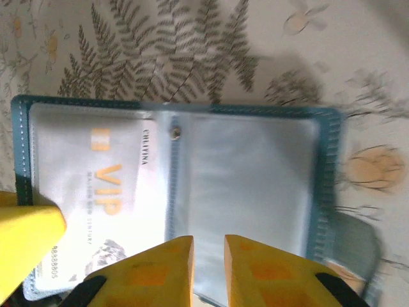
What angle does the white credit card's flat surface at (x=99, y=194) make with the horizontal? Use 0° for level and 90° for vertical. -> 49 deg
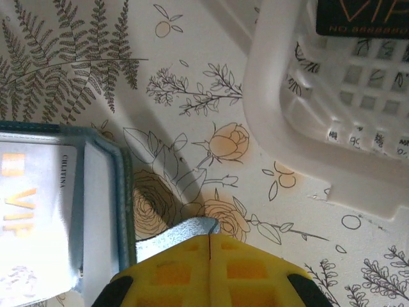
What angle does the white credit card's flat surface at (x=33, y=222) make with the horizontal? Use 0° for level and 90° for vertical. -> 57 deg
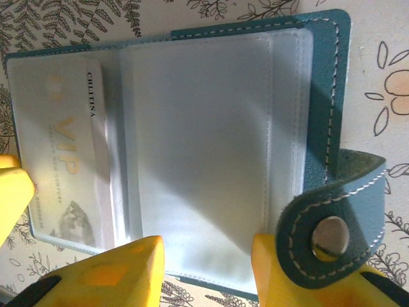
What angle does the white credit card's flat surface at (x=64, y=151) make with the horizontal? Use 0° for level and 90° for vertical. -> 2 deg
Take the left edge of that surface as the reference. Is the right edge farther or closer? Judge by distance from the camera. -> closer
